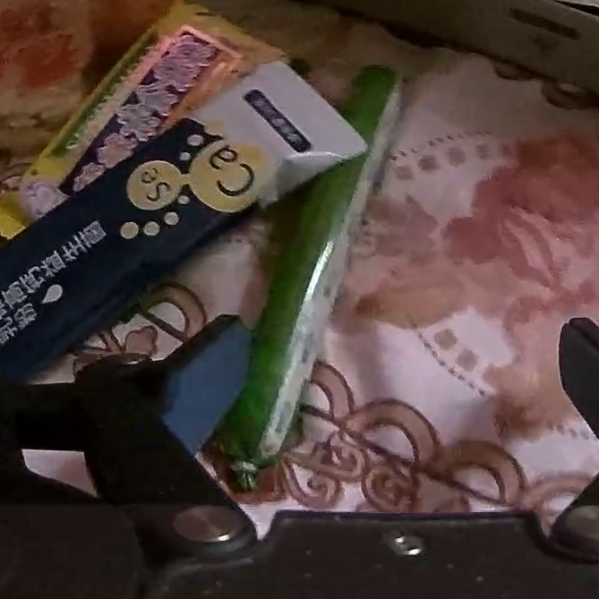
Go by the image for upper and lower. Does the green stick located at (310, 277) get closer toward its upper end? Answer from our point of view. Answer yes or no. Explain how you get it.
Ends: upper (385, 66); lower (240, 489)
Axis, lower to upper (right, down, forward): [0.30, -0.85, 0.44]
Result: no
